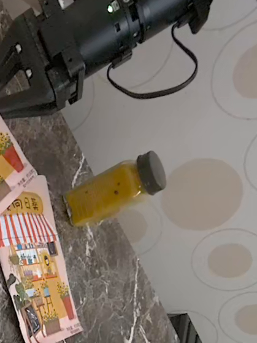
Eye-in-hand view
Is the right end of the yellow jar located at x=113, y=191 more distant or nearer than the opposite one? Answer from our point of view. Nearer.
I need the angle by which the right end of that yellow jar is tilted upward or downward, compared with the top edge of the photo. 29° up.
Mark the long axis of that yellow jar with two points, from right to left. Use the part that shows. x=162, y=164 and x=68, y=216
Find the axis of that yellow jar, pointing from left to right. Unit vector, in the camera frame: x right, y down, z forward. x=0.86, y=-0.43, z=-0.28
